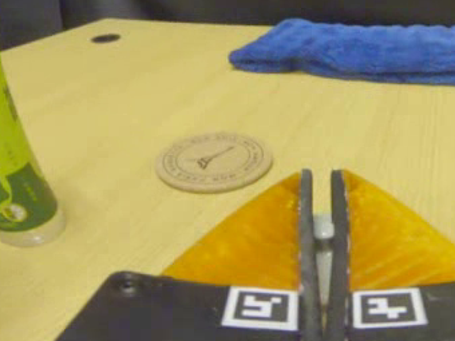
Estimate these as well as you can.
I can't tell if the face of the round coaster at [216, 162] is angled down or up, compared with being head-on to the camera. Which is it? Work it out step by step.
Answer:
Normal (right, down, forward): x=-0.15, y=-0.80, z=-0.58
Result: Up
